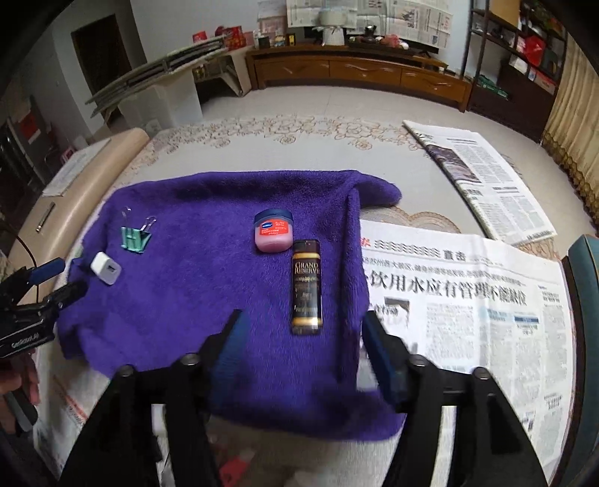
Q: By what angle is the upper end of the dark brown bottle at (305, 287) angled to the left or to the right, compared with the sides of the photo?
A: To the left by 1°
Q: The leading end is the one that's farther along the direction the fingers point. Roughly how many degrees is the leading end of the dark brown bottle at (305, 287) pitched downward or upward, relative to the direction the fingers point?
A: Upward by 45°
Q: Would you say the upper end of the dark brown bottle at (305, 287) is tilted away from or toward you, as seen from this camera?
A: Away from me
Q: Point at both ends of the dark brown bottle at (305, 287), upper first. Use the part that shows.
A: (304, 239) and (306, 335)
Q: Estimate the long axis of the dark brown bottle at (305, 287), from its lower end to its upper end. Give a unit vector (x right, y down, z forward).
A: x=-0.01, y=-0.83, z=0.55
